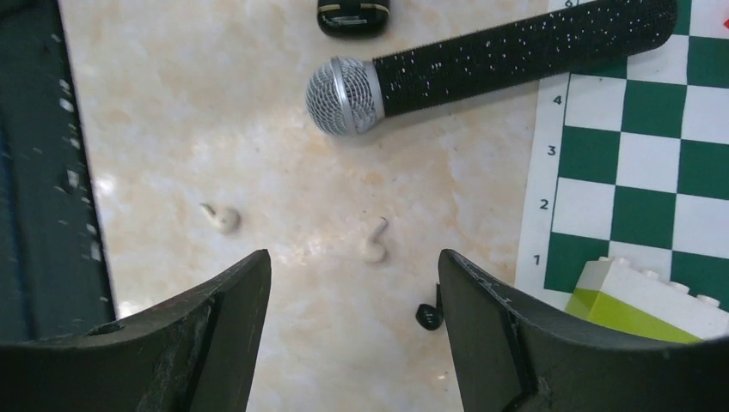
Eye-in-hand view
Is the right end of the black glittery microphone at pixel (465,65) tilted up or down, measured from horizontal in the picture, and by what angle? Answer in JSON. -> {"direction": "up", "degrees": 14}
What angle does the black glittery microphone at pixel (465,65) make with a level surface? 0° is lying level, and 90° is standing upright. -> 4 deg
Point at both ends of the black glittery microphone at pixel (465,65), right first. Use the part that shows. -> (677,13) and (306,105)
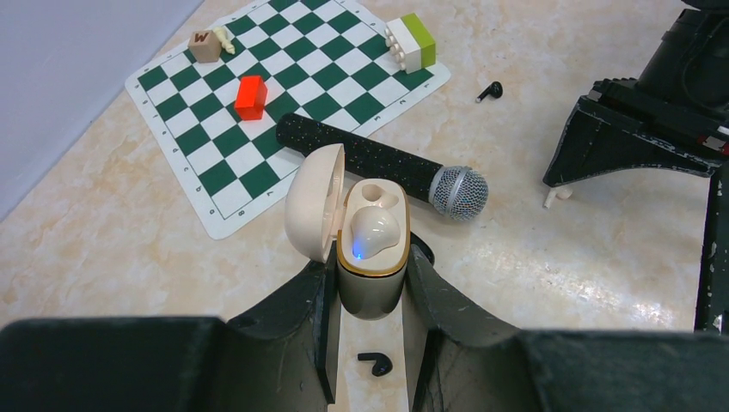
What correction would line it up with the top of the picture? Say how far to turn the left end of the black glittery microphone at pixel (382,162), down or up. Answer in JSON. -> {"turn": "down", "degrees": 22}
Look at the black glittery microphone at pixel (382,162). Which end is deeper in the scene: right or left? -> The left end
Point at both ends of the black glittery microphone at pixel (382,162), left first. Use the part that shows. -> (278,120) and (485,204)
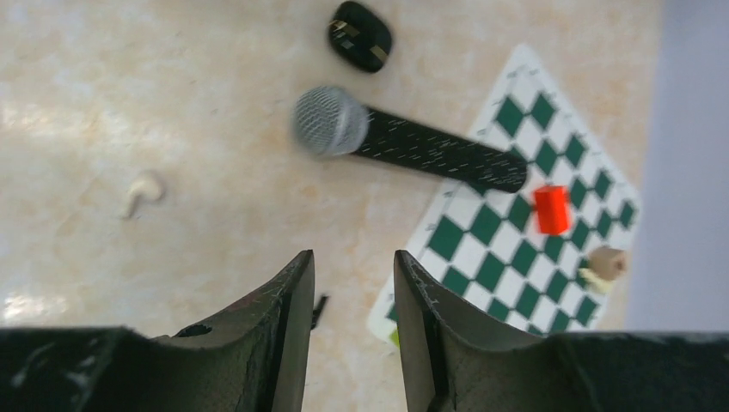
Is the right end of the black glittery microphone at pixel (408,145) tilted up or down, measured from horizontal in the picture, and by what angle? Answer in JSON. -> {"direction": "down", "degrees": 16}
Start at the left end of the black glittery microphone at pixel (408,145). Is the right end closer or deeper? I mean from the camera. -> Deeper
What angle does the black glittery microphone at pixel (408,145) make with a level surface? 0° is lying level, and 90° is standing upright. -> 4 deg
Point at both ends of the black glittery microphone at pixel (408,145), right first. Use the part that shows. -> (525,179) and (294,112)
